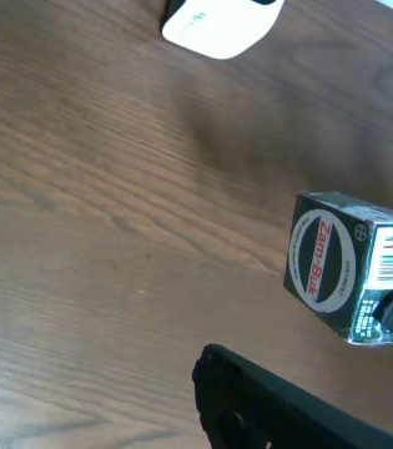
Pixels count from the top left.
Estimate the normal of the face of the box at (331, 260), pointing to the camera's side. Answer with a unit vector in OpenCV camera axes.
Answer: (-0.94, -0.02, -0.33)
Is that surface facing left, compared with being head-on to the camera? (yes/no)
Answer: yes
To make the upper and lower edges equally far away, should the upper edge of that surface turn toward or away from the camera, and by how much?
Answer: 0°
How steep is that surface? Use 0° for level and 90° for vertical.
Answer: 70°
